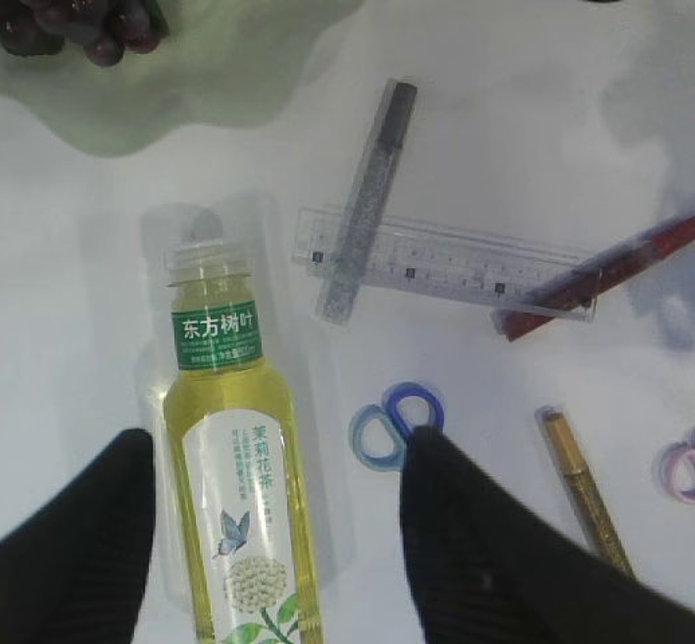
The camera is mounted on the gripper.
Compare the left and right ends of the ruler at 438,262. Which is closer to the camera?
left

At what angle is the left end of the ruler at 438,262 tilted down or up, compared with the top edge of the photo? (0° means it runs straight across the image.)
up by 11°

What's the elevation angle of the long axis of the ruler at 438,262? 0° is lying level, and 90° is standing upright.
0°

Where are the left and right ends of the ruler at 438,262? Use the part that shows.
296,233 and 599,294

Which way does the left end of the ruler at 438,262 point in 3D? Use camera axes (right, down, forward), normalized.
(-0.95, -0.18, -0.27)

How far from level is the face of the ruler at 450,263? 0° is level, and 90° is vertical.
2°

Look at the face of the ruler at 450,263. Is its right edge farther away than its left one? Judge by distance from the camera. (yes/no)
yes

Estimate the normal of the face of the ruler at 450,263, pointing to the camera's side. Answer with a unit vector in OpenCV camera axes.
(0.29, 0.07, -0.95)

